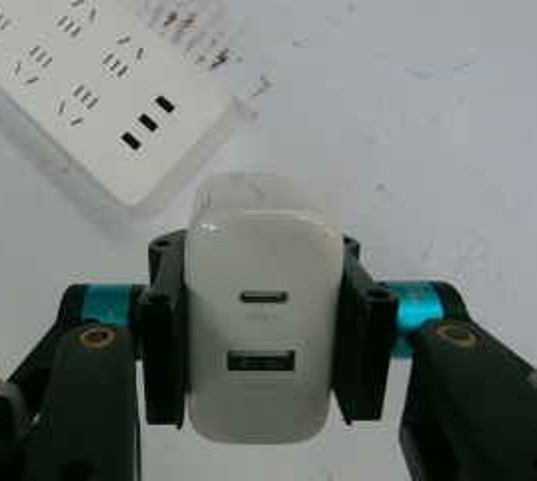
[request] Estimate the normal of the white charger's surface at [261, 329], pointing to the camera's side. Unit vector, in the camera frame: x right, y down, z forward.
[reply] [0.14, 0.27, -0.95]
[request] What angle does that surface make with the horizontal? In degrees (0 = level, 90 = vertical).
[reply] 26°
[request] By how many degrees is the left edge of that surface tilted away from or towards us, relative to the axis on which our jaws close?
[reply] 1° away
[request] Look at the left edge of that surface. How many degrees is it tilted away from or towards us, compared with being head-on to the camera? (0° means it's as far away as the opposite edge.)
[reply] 7° towards
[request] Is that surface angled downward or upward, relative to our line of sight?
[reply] down
